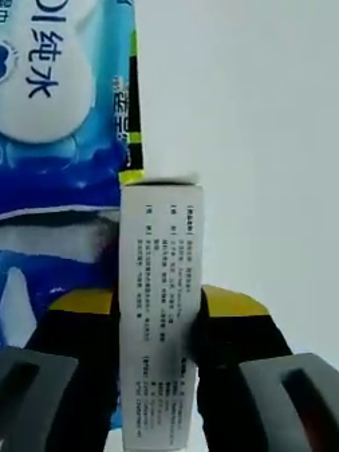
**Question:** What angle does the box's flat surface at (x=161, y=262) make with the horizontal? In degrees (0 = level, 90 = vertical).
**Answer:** 16 degrees

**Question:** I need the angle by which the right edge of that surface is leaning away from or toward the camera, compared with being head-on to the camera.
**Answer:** away by 5 degrees

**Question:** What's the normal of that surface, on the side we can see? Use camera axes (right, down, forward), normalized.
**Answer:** x=0.11, y=-0.03, z=-0.99

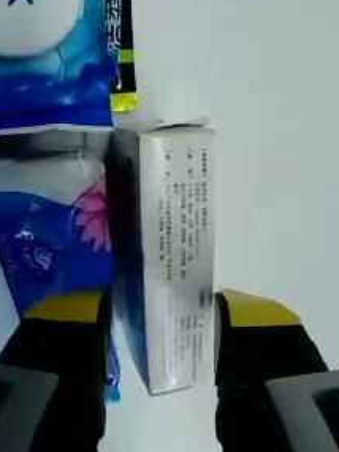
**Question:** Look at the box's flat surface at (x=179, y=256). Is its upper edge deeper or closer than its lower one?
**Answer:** closer

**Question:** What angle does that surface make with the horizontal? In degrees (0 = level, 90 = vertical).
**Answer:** 0 degrees

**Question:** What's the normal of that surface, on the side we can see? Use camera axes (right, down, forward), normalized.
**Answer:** x=0.29, y=0.31, z=-0.91

